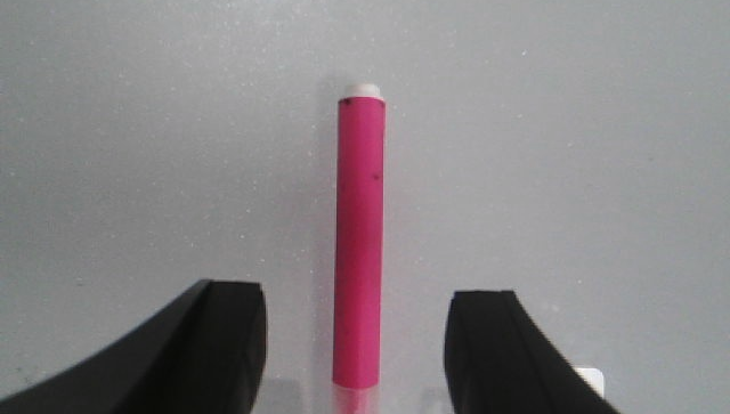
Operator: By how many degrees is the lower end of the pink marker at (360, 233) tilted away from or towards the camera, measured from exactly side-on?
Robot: 2° away
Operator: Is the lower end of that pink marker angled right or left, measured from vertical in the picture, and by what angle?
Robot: 1° left
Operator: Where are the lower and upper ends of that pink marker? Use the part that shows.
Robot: (358, 388) and (362, 84)
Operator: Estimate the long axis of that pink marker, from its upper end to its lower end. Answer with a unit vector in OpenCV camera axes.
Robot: x=-0.01, y=1.00, z=-0.01
